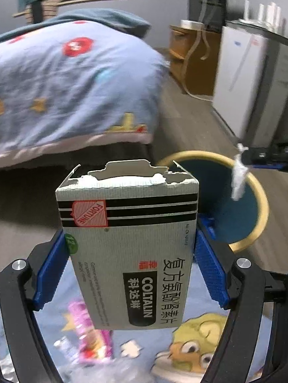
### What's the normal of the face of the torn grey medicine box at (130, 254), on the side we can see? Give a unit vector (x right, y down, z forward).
x=0.06, y=0.27, z=-0.96

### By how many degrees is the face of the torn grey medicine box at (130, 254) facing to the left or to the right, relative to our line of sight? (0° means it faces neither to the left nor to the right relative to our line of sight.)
0°.

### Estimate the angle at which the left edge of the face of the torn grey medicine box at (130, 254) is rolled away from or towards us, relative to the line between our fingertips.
0°.

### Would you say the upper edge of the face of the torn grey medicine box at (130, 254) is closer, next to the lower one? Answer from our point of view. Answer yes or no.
Yes.

